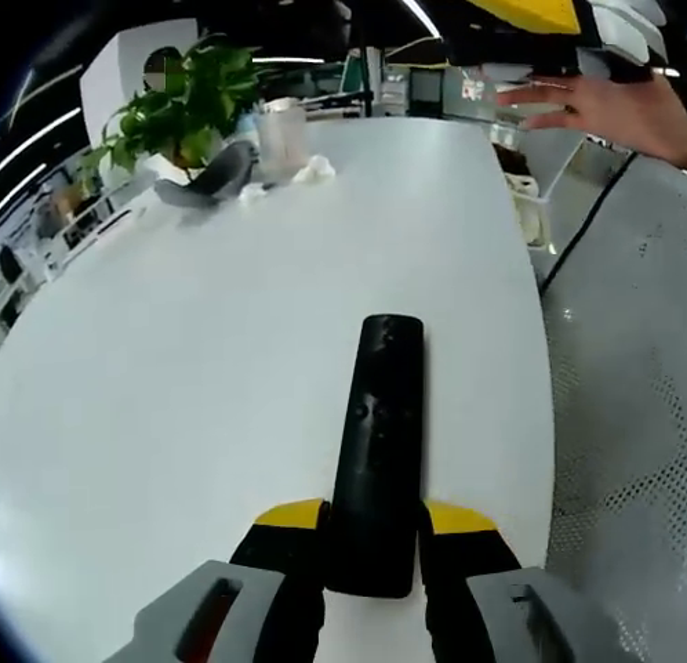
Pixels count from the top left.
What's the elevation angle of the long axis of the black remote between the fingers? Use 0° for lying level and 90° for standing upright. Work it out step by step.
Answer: Ends: lower (365, 596); upper (394, 315)
Axis, upper to lower (right, down, forward): x=-0.16, y=0.82, z=-0.55
Up: x=-0.13, y=-0.66, z=-0.74
Result: 7°.
